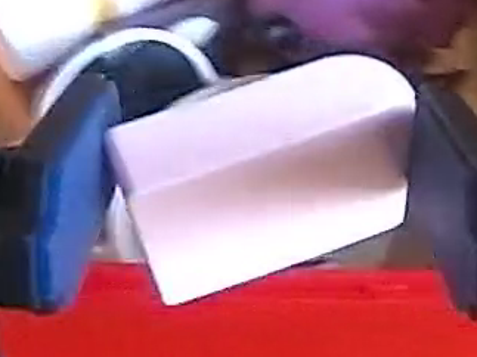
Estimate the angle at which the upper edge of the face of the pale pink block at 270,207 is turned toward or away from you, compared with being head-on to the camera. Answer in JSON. {"direction": "toward", "degrees": 37}
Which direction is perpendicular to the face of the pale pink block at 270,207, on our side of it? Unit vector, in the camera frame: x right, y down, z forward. [0.16, 0.57, -0.81]
